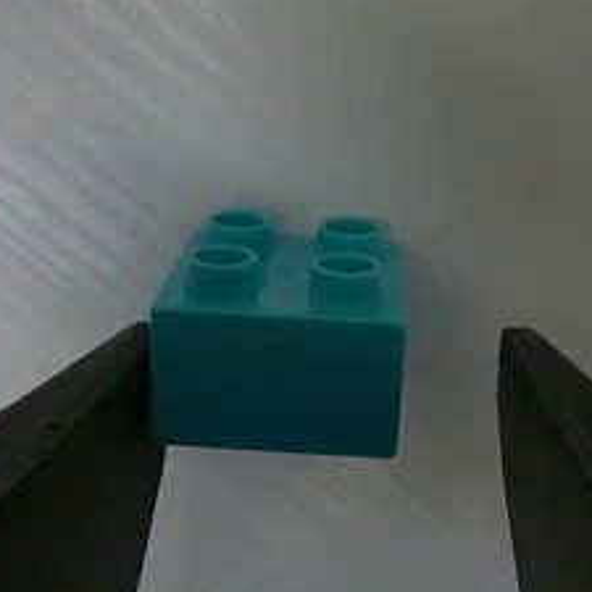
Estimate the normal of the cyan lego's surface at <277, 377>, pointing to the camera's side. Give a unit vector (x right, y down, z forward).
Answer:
[-0.13, 0.43, -0.89]
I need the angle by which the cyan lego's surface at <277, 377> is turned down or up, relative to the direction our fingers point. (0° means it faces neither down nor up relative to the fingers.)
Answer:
Up by 29°
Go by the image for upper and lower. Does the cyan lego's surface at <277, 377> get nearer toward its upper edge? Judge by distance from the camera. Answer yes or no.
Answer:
Yes
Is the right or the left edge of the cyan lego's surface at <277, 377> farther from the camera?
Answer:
The left edge
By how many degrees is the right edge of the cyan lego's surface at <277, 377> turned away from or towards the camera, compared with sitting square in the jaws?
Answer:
Towards the camera by 3°
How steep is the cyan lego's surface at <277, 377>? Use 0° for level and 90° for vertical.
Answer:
5°
